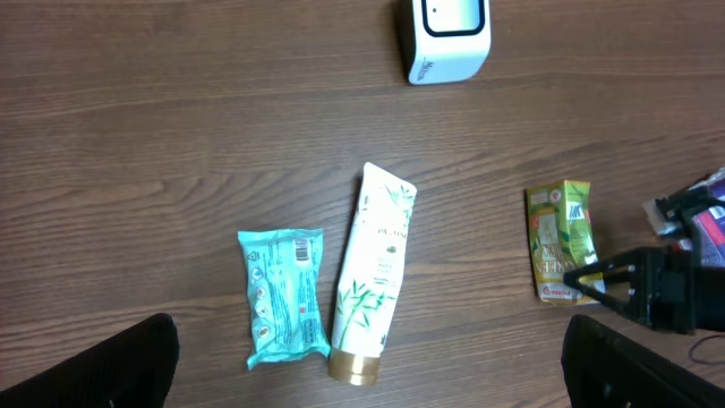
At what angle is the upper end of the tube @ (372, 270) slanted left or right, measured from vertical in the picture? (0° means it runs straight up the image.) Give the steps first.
Ends: upper (390, 167); lower (351, 383)
Result: 10 deg right
